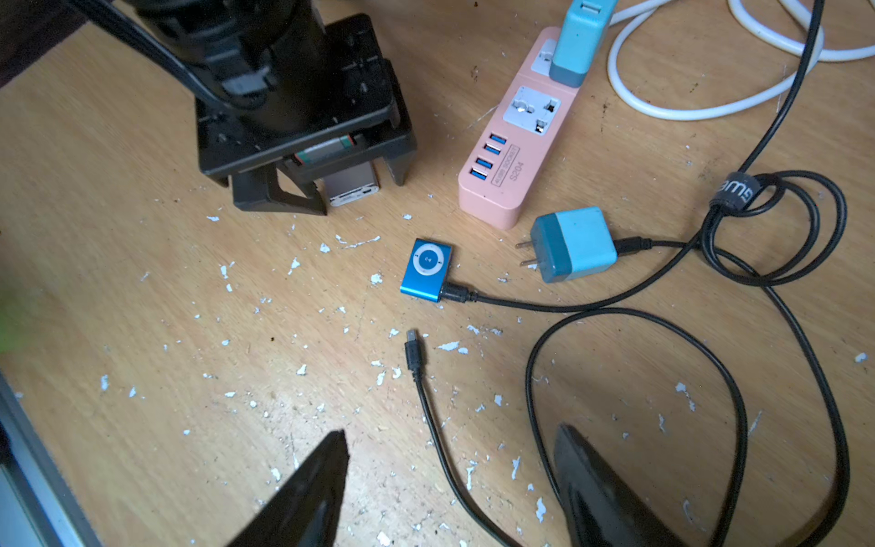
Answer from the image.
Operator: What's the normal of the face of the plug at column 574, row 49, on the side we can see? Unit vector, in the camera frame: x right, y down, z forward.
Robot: (-0.48, 0.85, -0.24)
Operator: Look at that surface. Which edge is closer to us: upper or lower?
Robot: The upper edge.
